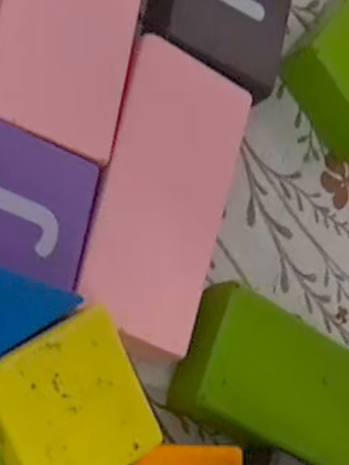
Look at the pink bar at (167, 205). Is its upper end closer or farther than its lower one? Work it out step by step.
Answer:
Ends: upper (202, 46); lower (134, 350)
Axis, lower to upper (right, down, forward): x=0.22, y=-0.92, z=0.32
Result: Farther
